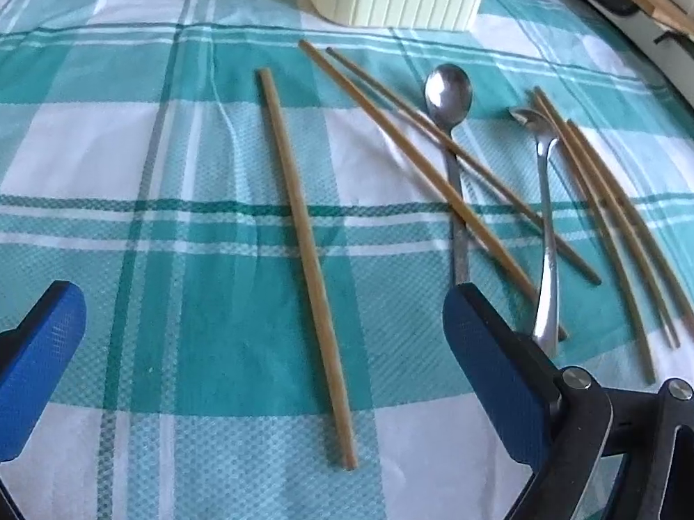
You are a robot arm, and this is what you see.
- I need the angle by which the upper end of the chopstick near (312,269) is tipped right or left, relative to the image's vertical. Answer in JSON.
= {"direction": "left", "degrees": 13}
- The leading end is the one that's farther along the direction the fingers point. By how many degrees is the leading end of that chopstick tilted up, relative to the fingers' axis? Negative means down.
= 30
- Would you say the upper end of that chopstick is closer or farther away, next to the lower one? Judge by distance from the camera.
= Farther away
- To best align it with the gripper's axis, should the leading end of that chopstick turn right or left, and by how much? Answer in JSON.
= {"turn": "right", "degrees": 8}
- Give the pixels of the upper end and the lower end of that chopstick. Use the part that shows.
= (265,68) and (354,469)
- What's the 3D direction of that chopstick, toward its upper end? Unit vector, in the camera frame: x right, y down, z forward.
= x=-0.24, y=-0.84, z=0.48
